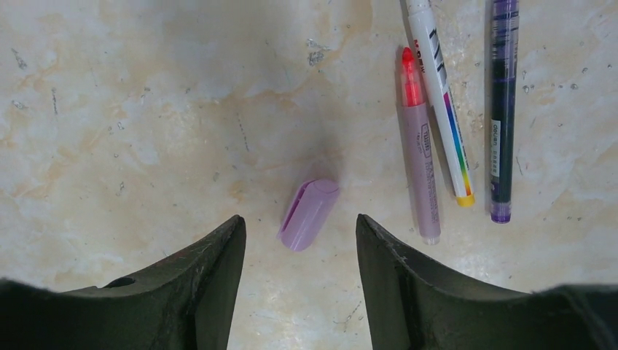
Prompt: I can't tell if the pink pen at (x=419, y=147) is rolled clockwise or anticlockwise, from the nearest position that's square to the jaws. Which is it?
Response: Anticlockwise

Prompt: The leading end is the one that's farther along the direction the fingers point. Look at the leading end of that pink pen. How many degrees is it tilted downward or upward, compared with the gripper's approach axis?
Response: Upward by 63 deg

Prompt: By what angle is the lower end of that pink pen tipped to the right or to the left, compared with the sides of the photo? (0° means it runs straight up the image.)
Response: To the right by 7 deg

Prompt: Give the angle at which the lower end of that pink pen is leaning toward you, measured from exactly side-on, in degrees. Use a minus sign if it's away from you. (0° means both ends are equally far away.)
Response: -23

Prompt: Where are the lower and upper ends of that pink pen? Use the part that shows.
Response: (x=431, y=244) and (x=407, y=47)

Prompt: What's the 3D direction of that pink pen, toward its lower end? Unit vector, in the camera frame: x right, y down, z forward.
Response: [0.25, 0.90, 0.37]

